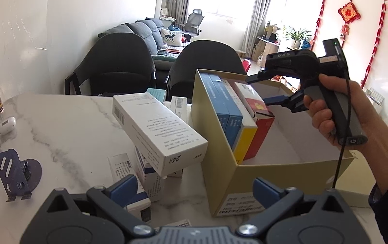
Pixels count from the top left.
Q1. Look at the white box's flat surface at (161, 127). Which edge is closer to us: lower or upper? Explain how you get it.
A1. Normal (right, down, forward): (0.28, -0.84, -0.47)
Result: lower

